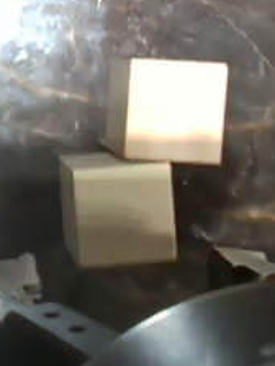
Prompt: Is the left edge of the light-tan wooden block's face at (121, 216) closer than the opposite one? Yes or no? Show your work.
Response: Normal (right, down, forward): (0.22, 0.13, -0.97)
Result: Yes.

